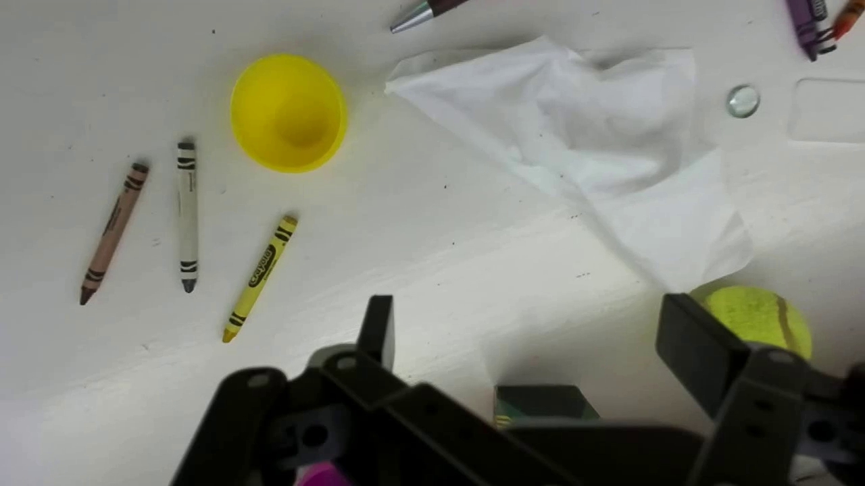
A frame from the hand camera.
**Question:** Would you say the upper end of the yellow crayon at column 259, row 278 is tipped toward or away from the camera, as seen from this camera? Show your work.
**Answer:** Ends: upper column 291, row 217; lower column 224, row 342
Axis, lower to upper (right, down, forward): [0.50, -0.86, -0.11]
Result: Toward.

